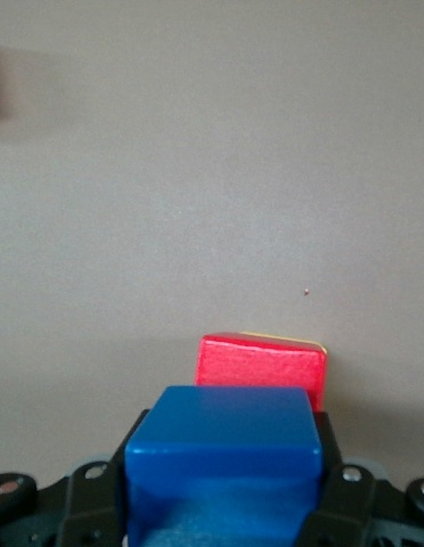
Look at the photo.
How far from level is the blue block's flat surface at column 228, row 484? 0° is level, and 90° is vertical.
9 degrees
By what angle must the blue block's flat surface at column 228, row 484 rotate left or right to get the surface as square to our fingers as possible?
turn it 2 degrees right
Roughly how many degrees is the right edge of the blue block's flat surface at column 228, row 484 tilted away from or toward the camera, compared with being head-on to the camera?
7 degrees toward
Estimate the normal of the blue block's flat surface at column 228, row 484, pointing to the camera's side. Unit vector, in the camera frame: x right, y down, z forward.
[-0.15, 0.06, -0.99]
